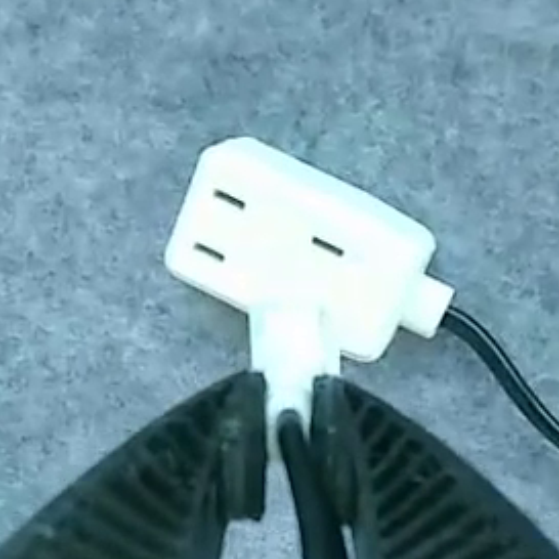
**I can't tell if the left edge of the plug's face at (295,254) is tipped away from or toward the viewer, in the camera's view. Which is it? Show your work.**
Normal (right, down, forward): [-0.33, 0.27, -0.90]
Result: away

